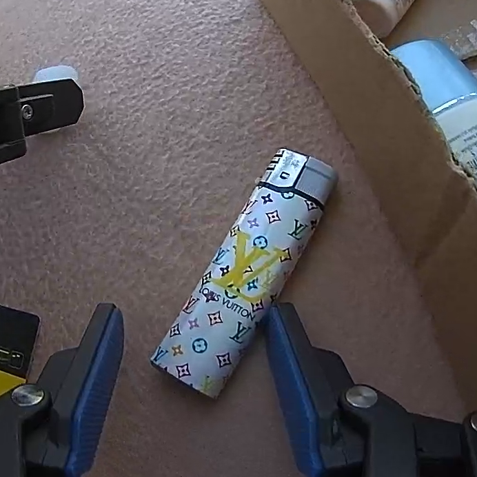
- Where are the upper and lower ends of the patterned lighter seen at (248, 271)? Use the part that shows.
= (310, 155) and (181, 383)
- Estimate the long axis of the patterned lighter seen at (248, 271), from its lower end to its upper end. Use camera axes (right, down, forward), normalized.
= [0.48, -0.83, 0.27]
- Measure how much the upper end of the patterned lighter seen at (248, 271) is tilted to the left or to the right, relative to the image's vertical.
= 29 deg to the right.
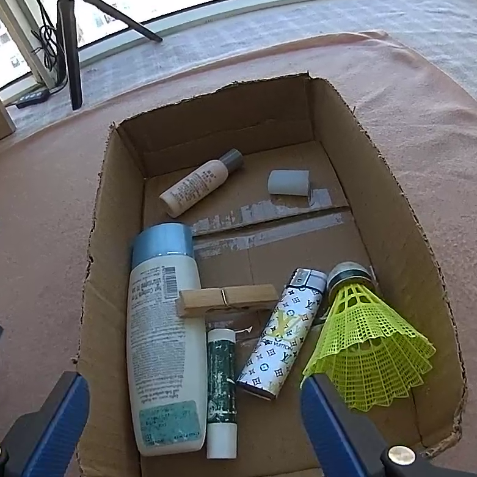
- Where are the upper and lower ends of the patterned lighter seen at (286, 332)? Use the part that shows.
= (316, 268) and (254, 395)
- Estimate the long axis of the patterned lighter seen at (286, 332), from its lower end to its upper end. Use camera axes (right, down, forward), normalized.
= [0.44, -0.69, 0.58]
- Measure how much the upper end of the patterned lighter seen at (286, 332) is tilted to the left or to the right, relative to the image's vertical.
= 26 deg to the right.
